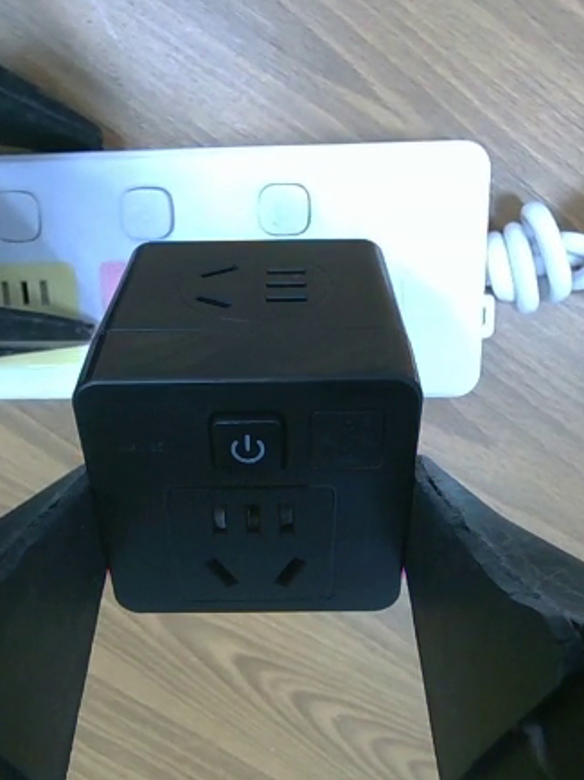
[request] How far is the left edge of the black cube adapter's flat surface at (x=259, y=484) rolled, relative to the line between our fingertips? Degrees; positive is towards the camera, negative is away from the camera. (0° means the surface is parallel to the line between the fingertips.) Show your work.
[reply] Normal (right, down, forward): (0.04, 0.50, -0.86)
Line between the fingertips: (1.00, -0.01, 0.01)
Result: 1
